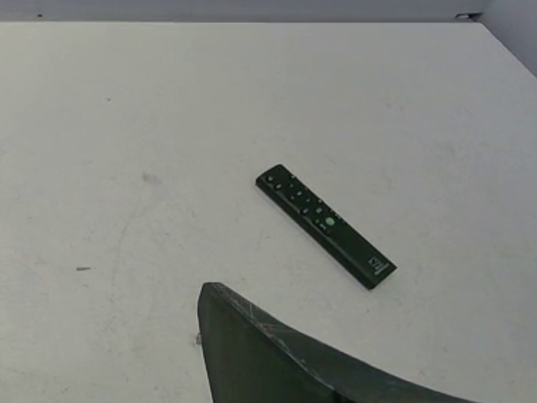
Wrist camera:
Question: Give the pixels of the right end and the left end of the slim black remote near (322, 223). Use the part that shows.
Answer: (383, 280) and (265, 169)

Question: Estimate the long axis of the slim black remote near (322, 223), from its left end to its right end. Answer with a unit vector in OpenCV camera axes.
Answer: [0.69, 0.69, -0.22]

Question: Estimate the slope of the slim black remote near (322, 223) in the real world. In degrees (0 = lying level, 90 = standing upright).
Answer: 0 degrees

